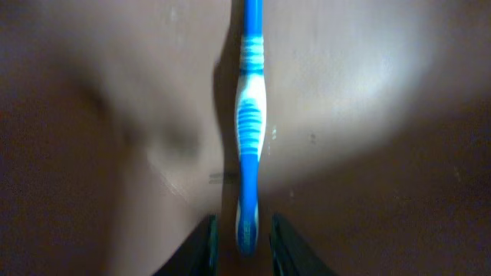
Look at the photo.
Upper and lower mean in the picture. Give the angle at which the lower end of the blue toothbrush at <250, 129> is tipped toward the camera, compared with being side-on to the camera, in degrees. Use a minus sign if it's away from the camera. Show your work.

Ends: lower <247, 255>; upper <253, 0>
Axis, upper to lower (right, down, forward): [-0.02, 0.92, 0.39]
Result: -27

